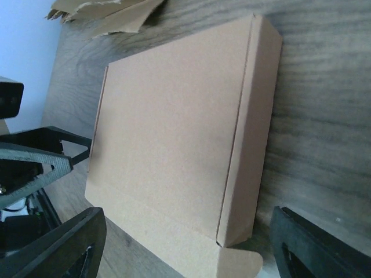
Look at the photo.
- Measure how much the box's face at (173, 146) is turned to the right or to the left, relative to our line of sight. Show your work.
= Normal (right, down, forward): x=-0.70, y=-0.15, z=-0.70
Result: To the left by 48°.
